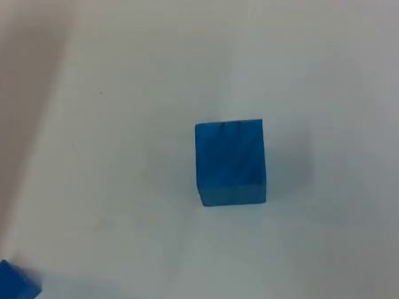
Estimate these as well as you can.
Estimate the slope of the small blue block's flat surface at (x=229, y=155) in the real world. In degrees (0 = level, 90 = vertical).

1 degree

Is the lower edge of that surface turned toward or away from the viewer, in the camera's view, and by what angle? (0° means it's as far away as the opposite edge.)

Toward the viewer by 24 degrees

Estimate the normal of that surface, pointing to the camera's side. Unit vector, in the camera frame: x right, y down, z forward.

(-0.09, -0.42, -0.90)

